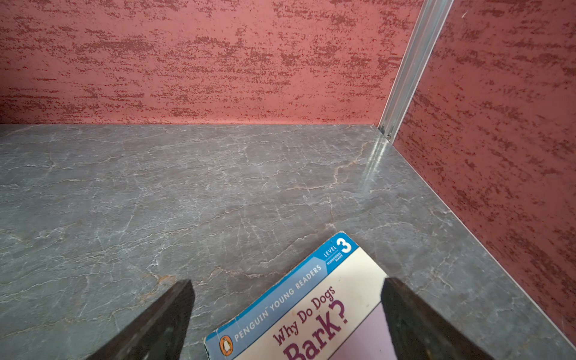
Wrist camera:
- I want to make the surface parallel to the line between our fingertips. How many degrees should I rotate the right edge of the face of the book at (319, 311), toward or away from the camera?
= turn it away from the camera by 3°
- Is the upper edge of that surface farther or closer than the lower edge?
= farther
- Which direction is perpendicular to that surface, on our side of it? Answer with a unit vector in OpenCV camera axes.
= x=-0.04, y=-0.65, z=-0.76
